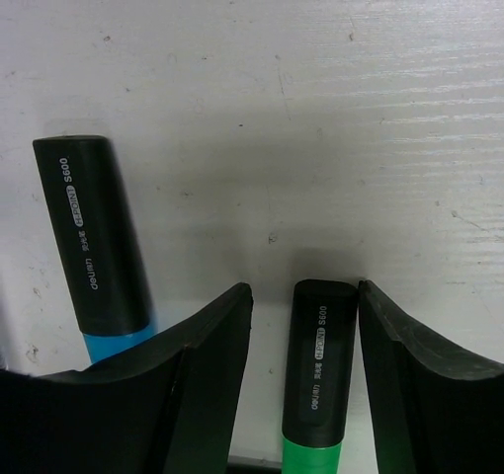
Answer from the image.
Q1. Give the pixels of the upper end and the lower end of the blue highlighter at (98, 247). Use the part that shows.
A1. (72, 135) and (123, 353)

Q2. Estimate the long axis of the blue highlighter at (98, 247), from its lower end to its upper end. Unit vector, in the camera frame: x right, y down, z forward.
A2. (-0.08, -0.94, -0.33)

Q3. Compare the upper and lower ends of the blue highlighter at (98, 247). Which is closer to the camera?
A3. Upper.

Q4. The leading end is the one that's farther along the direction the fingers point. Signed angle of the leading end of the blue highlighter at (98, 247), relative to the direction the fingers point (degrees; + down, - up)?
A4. -60

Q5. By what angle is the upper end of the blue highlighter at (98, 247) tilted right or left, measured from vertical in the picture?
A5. Left by 13 deg.

